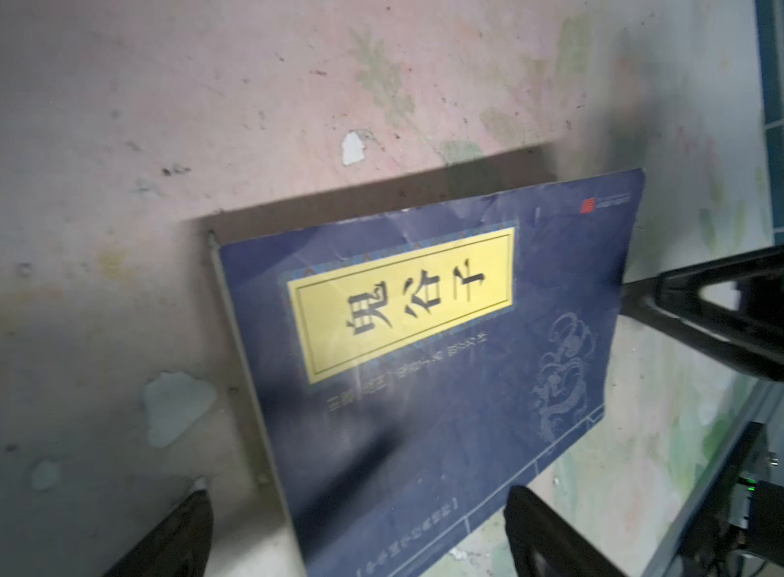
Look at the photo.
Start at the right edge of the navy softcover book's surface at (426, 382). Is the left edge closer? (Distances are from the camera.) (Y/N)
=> Y
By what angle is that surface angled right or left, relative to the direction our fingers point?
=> 29 degrees right
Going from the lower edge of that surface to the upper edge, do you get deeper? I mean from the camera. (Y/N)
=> N
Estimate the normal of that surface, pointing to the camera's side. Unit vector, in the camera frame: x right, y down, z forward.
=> [0.57, 0.09, -0.82]
